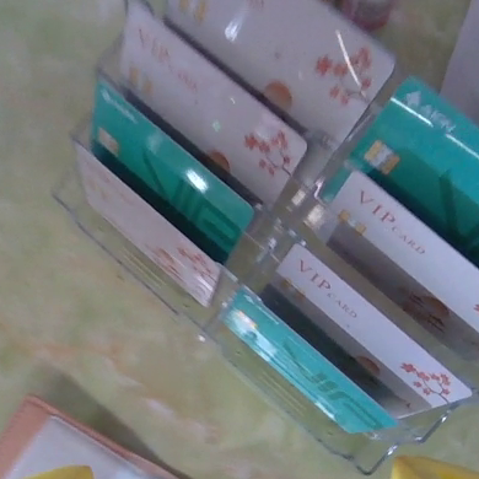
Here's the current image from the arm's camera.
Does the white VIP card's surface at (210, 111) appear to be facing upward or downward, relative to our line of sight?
Down
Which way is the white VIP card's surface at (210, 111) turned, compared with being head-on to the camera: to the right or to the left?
Left
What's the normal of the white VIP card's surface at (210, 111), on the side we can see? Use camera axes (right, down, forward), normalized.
x=-0.57, y=0.50, z=-0.65
